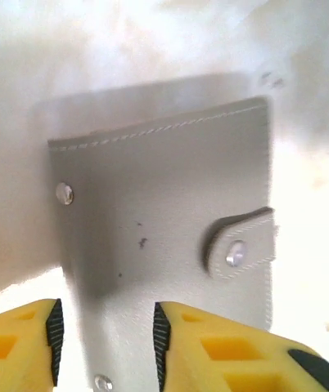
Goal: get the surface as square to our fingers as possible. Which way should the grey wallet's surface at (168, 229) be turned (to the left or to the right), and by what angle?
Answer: turn it to the left by 23 deg
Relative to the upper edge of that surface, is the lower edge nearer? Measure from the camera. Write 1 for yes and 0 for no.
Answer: 0
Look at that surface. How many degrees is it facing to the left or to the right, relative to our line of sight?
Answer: to the right by 33 deg
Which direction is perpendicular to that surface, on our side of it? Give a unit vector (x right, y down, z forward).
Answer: (0.52, 0.18, -0.83)
